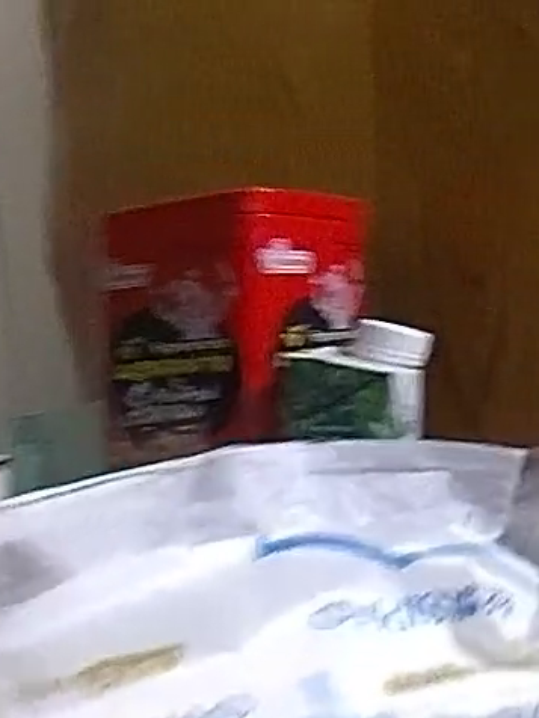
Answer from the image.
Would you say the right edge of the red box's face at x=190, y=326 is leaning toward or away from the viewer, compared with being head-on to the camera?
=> toward
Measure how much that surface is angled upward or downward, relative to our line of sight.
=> 3 degrees up
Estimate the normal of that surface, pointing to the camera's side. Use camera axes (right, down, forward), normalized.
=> (-0.65, -0.02, -0.76)
